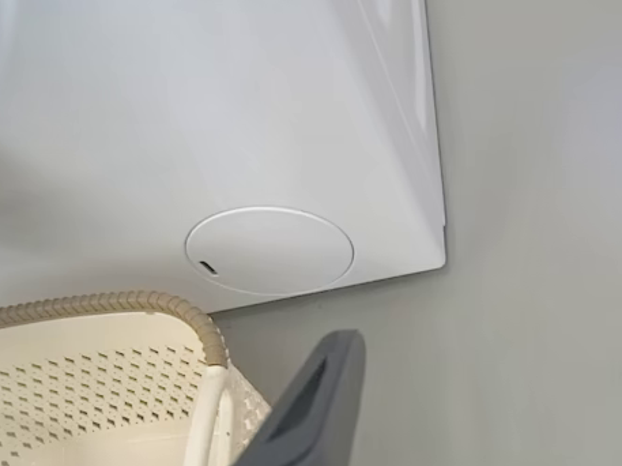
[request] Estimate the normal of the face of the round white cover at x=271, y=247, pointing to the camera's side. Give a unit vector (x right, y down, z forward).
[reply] [-0.01, 0.83, -0.55]
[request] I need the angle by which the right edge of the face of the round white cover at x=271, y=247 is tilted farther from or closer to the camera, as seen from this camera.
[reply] closer by 4 degrees
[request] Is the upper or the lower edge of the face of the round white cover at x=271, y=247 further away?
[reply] lower
